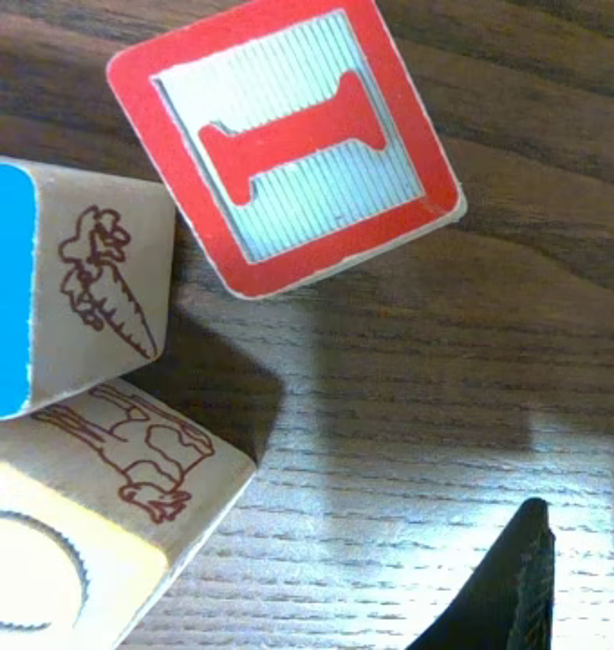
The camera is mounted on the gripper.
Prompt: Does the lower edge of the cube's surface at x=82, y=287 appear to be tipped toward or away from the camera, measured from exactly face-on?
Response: away

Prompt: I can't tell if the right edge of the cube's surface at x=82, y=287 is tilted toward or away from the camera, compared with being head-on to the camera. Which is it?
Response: away

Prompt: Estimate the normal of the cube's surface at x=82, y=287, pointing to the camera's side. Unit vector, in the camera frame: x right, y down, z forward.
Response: [0.95, 0.15, -0.26]

